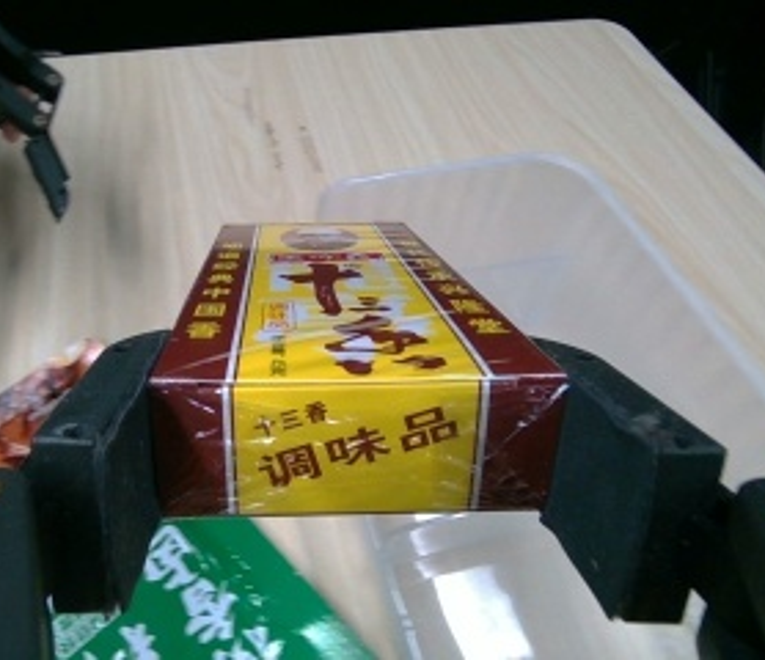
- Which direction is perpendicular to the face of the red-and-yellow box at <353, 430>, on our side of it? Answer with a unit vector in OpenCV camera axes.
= (0.18, 0.28, -0.94)
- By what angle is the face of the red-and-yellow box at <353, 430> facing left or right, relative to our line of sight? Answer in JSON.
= {"direction": "right", "degrees": 8}
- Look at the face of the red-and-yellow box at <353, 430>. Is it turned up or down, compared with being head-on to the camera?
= down
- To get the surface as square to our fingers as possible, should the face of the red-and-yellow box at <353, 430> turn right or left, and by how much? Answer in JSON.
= {"turn": "left", "degrees": 1}
